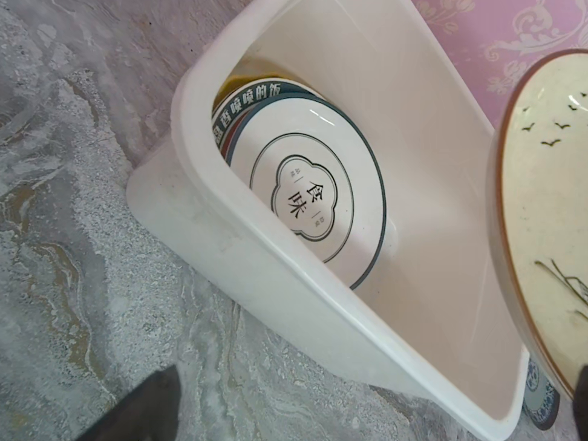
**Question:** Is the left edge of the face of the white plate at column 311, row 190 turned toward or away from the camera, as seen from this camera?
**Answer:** toward

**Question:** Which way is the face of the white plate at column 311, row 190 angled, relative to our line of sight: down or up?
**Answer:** up

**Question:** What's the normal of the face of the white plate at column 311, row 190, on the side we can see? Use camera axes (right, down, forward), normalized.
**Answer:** (0.55, -0.11, -0.83)

